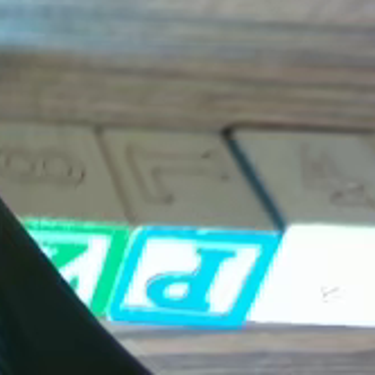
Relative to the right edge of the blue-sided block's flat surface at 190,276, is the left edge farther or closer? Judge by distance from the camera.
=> Closer
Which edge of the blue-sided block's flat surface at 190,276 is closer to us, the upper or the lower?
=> Upper
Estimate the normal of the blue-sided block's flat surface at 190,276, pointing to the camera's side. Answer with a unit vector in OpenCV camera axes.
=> [0.31, 0.67, -0.67]
